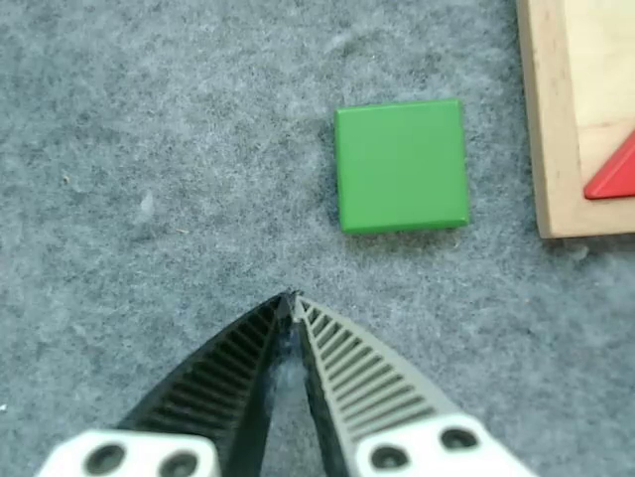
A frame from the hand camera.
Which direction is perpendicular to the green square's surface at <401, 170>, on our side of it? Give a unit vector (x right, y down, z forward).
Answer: [-0.10, -0.06, -0.99]
